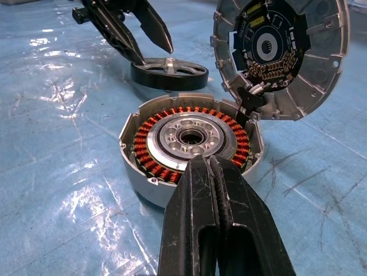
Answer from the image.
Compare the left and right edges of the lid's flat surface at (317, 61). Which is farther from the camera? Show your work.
Normal (right, down, forward): (-0.90, 0.31, -0.32)
Result: The left edge.
